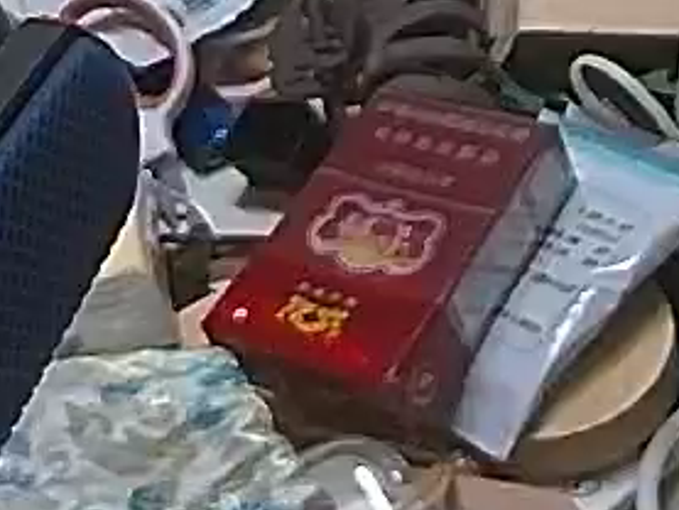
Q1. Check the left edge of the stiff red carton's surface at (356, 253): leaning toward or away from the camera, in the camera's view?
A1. away

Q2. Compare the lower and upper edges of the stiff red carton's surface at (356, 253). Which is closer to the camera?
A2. lower

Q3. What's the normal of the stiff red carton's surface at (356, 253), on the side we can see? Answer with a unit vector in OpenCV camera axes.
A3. [-0.32, -0.64, -0.70]

